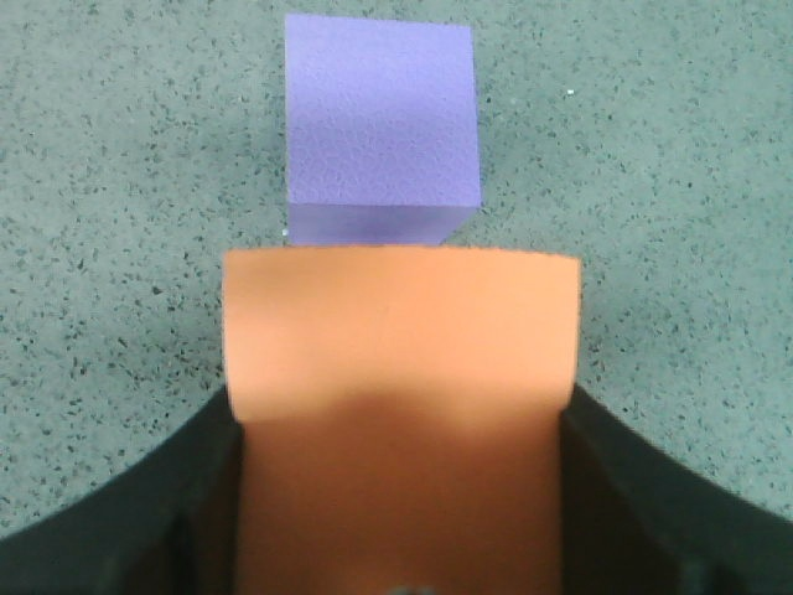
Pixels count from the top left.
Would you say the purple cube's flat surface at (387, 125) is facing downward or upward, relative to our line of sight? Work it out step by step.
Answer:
Normal (right, down, forward): [0.15, -0.13, -0.98]
Result: Up
